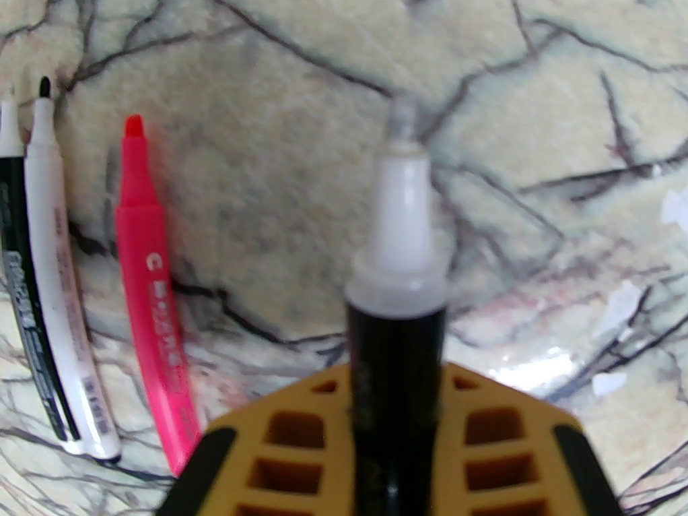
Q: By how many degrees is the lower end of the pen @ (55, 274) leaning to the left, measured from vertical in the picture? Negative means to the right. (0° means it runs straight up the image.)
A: -9
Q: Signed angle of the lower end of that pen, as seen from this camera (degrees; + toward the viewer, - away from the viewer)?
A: -11
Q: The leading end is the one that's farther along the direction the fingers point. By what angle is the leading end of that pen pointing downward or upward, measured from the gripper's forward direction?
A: 61 degrees up
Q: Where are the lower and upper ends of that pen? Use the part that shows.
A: (109, 461) and (46, 77)
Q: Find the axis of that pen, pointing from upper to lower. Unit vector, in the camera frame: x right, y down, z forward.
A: x=0.08, y=0.98, z=0.18
